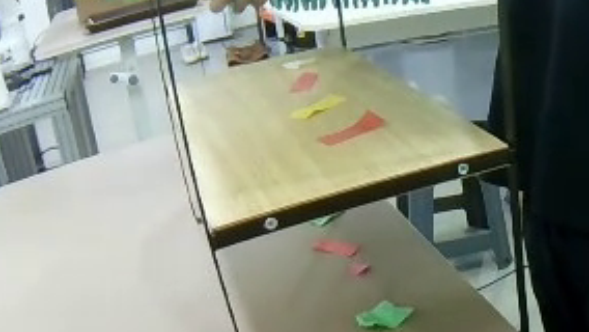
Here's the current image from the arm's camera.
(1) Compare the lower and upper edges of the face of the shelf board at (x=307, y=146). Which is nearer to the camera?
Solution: the lower edge
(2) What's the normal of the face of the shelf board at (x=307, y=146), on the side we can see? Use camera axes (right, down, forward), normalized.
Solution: x=-0.19, y=-0.92, z=-0.35
